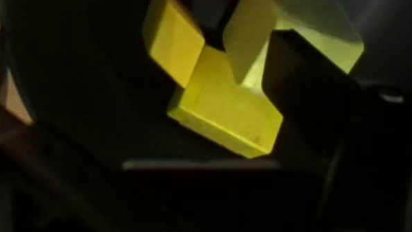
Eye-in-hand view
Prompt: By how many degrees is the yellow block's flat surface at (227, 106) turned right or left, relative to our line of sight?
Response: Right by 13 deg

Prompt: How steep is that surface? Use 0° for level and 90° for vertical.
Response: 44 deg

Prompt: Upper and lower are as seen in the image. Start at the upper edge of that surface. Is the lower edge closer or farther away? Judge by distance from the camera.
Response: Closer

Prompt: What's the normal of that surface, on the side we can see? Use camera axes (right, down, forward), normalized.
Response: (0.18, -0.18, -0.97)

